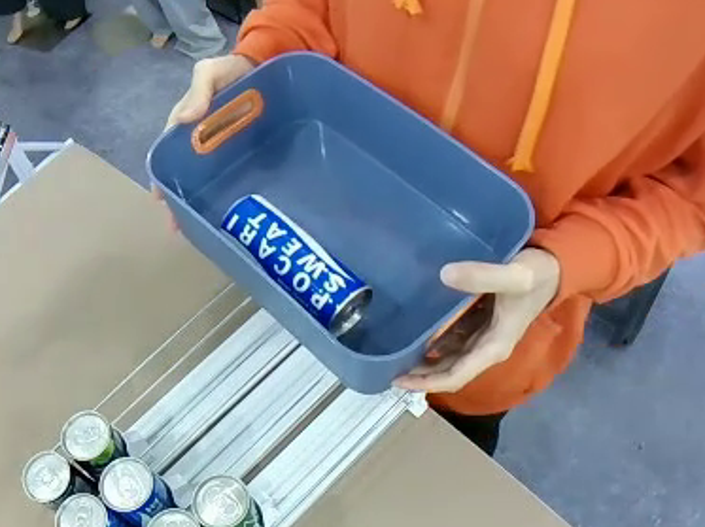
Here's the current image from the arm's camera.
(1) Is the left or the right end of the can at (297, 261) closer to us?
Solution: right
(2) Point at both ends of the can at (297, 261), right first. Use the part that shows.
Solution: (359, 320) and (234, 204)
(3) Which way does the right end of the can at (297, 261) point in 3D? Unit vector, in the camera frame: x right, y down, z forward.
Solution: (0.69, 0.63, -0.36)
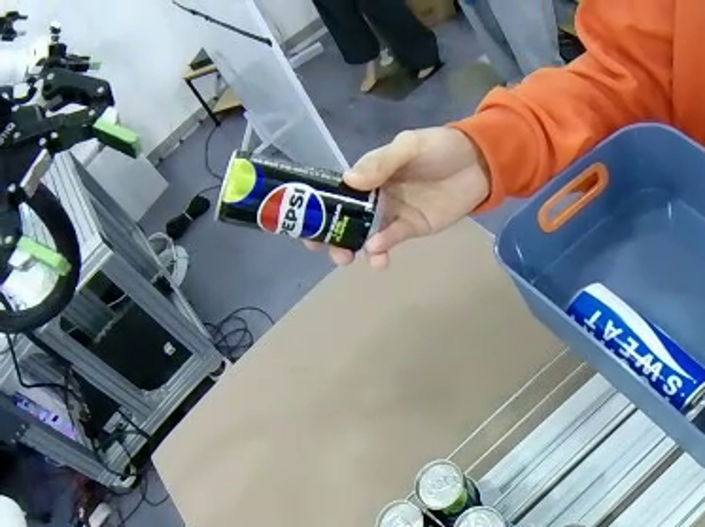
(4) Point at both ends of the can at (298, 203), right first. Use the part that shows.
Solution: (372, 227) and (223, 181)
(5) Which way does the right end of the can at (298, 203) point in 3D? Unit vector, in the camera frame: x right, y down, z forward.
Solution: (0.94, 0.30, 0.17)
